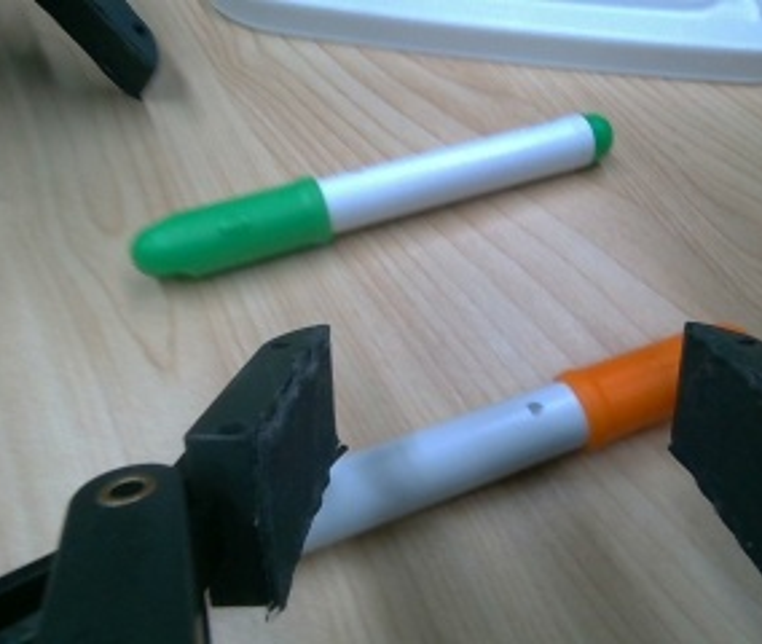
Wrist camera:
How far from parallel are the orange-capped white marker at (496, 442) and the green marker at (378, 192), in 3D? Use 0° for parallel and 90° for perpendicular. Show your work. Ends: right (695, 367); left (296, 516)
Axis, left to right (right, down, forward): (0.95, -0.29, 0.11)
Other ends: right (612, 130); left (134, 259)
Other axis, left to right: (0.93, -0.32, 0.17)
Result: 4°
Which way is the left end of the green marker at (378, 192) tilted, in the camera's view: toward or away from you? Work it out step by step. Ends: left (134, 259); right (612, 130)
Axis, right to left (right, down, forward): (-0.93, 0.32, -0.17)
Result: toward
